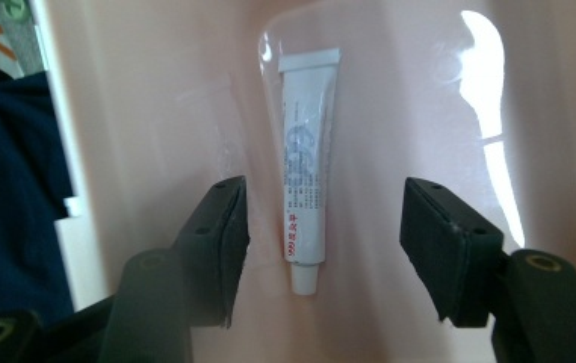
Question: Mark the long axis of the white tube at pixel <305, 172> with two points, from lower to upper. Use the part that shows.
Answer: <305, 294> and <306, 49>

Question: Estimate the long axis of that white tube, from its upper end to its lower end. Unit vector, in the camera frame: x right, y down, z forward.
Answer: (0.00, 1.00, -0.02)

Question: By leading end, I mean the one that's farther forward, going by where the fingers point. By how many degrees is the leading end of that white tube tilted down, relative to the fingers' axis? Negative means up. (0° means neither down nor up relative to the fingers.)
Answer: -71

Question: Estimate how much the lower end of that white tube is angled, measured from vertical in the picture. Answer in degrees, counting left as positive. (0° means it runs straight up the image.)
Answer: 0

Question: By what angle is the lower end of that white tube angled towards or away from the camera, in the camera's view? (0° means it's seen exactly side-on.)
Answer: Towards by 3 deg

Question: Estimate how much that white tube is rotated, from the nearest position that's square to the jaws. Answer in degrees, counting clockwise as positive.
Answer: 0

